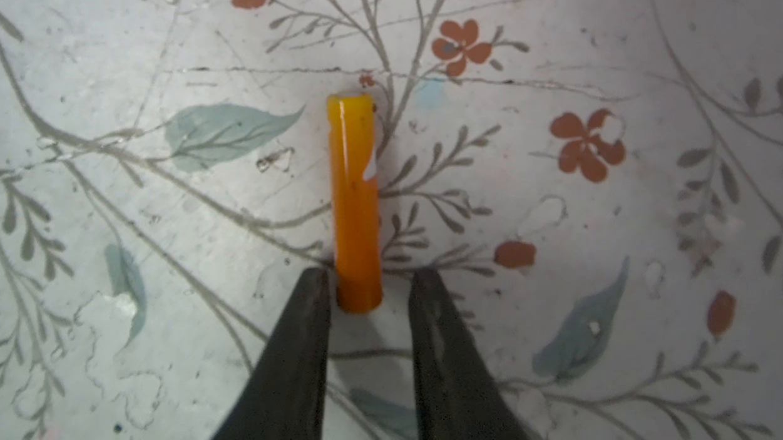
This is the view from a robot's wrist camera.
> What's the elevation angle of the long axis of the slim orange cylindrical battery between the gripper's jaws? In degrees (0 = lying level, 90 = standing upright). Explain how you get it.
Ends: upper (351, 94); lower (360, 313)
Axis, lower to upper (right, down, forward): [-0.03, -0.91, -0.41]
Up: [0.04, 0.36, -0.93]
Result: 4 degrees
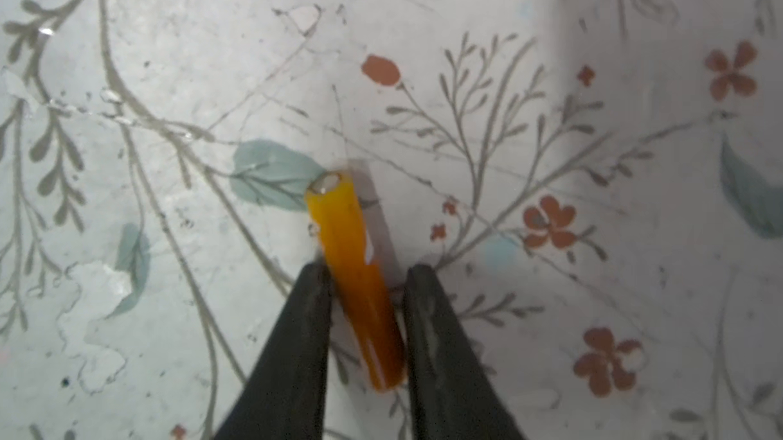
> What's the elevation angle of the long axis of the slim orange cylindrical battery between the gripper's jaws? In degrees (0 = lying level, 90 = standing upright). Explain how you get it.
Ends: upper (324, 174); lower (395, 386)
Axis, lower to upper (right, down, forward): [-0.30, -0.84, -0.46]
Up: [0.07, 0.48, -0.87]
Result: 1 degree
